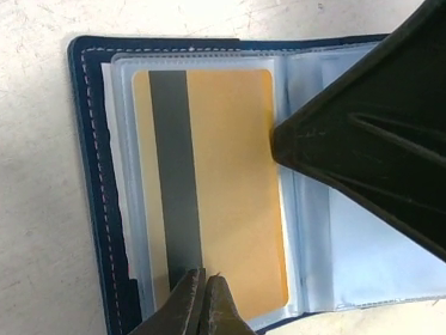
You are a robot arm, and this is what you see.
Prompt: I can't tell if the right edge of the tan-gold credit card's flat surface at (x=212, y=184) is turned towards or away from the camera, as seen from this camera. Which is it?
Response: away

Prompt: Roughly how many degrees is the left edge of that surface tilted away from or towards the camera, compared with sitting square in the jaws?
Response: towards by 30 deg

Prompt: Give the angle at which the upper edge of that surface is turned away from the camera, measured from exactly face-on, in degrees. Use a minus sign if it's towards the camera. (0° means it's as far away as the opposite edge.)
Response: -2

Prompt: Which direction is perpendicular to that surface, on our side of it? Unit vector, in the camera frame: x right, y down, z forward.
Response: [0.49, 0.00, -0.87]

